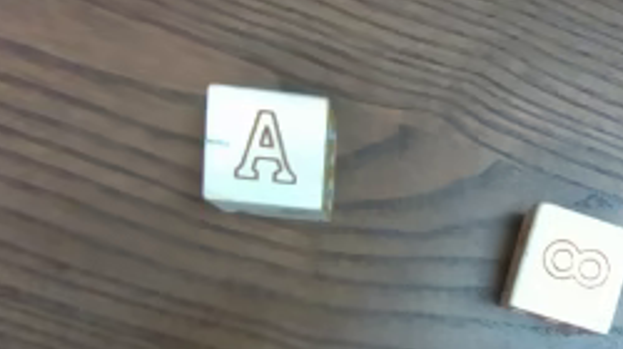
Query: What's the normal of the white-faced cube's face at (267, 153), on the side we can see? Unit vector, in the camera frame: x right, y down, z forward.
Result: x=-0.10, y=-0.18, z=-0.98
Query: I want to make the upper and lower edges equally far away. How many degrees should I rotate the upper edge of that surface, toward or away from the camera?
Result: Turn it toward the camera by 12 degrees
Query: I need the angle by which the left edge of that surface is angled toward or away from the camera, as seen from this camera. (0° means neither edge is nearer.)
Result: Away by 9 degrees
